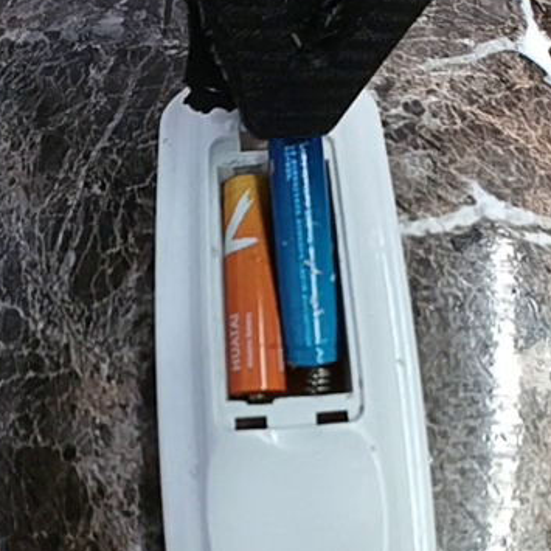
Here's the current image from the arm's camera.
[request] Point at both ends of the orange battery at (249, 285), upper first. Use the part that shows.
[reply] (243, 173) and (257, 396)
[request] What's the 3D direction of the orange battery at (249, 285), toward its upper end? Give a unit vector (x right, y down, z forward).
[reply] [-0.08, -0.93, 0.35]
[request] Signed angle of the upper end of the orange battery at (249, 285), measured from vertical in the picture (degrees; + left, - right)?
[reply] 4
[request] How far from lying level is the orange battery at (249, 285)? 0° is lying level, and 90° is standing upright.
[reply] 1 degree
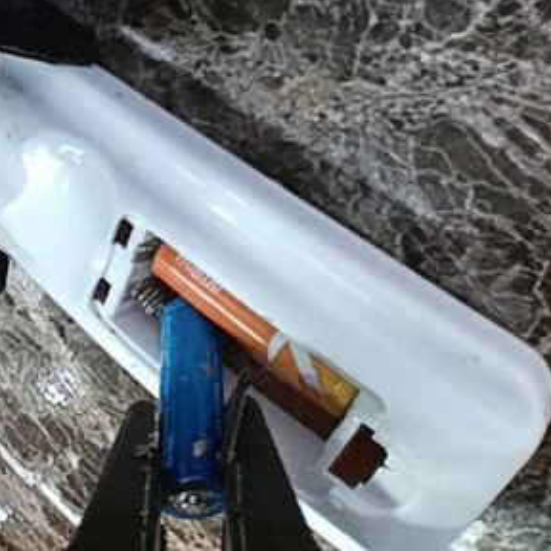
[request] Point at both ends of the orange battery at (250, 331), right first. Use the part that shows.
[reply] (348, 406) and (154, 253)
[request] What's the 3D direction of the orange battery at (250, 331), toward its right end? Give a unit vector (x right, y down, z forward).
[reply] [0.77, 0.59, -0.24]
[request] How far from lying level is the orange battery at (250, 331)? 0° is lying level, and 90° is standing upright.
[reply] 3 degrees
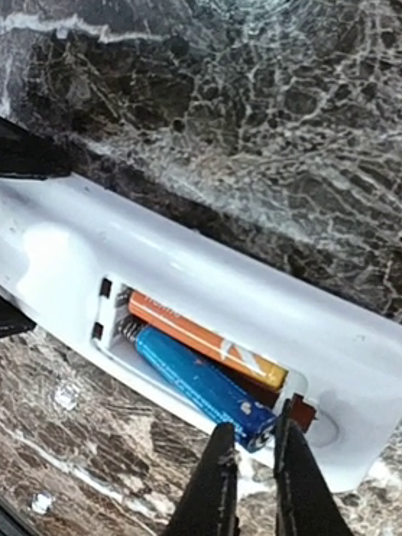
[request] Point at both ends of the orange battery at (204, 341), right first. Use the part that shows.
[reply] (283, 381) and (126, 297)
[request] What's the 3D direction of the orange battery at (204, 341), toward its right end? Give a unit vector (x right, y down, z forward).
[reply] [0.84, 0.42, -0.35]
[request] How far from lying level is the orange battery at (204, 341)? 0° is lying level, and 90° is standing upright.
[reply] 1 degree
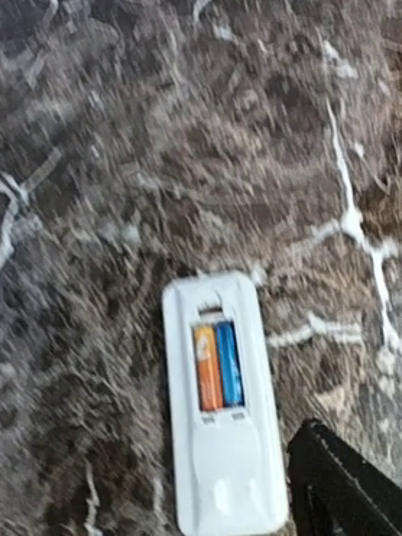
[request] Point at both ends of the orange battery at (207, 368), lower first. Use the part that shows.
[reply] (212, 410) and (202, 326)
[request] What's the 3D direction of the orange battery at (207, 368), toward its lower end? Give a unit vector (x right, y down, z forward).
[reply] [0.13, 0.87, -0.47]
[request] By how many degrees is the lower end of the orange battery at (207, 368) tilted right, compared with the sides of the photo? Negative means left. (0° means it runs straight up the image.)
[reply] 7
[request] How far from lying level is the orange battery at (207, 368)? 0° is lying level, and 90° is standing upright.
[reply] 0 degrees
